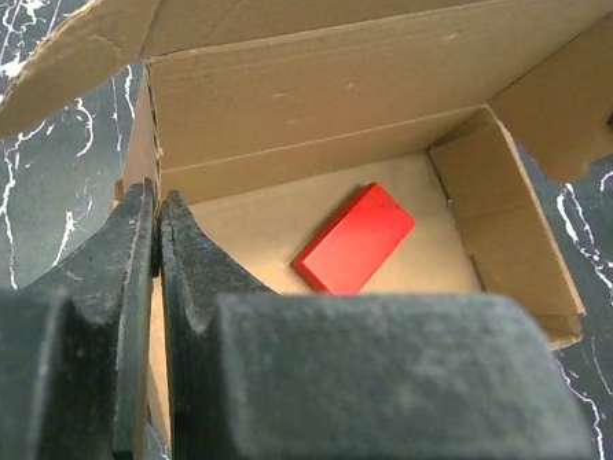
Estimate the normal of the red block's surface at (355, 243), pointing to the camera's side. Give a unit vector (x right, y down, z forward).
x=0.39, y=-0.09, z=-0.92
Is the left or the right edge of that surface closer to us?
Left.
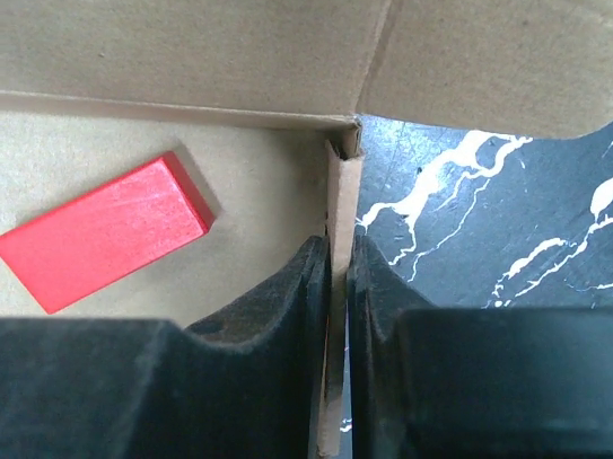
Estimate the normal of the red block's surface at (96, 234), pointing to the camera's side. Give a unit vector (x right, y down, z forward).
x=0.02, y=0.27, z=-0.96
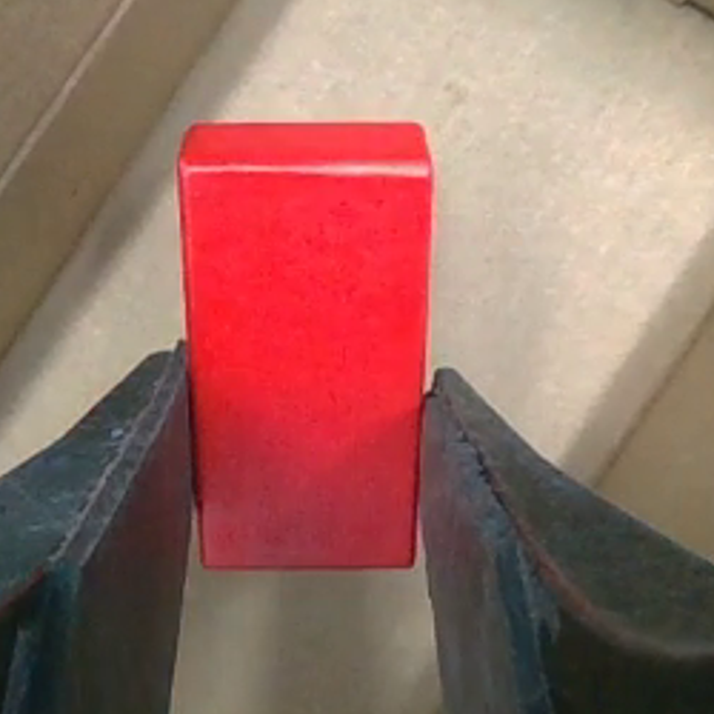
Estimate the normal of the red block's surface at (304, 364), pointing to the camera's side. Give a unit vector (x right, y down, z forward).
x=0.02, y=0.50, z=-0.86
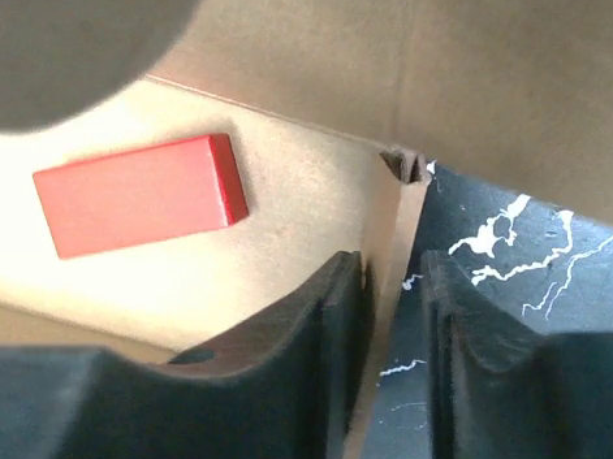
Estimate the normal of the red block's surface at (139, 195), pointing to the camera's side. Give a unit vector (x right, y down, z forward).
x=-0.26, y=0.26, z=-0.93
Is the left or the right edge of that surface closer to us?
Right.
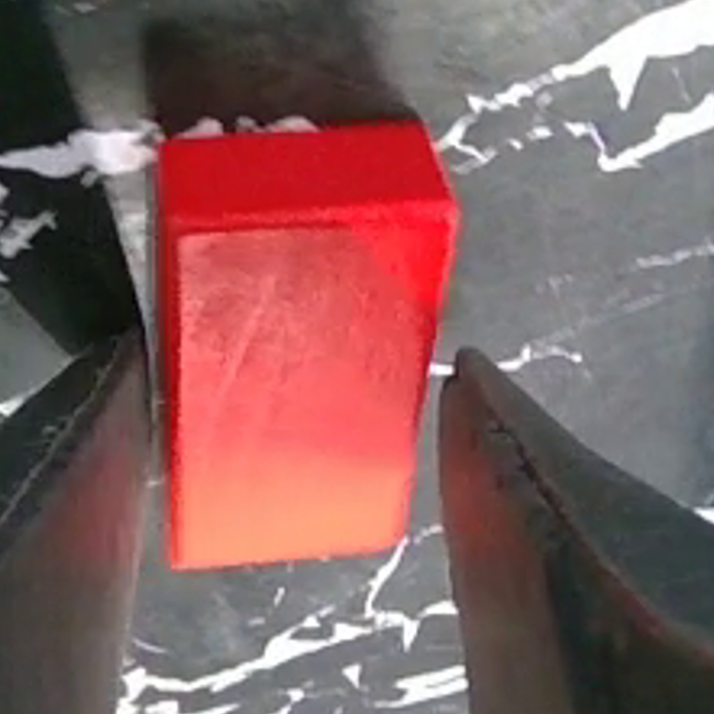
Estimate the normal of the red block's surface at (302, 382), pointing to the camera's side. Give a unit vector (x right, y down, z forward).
x=0.20, y=0.71, z=-0.68
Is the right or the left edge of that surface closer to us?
Left.
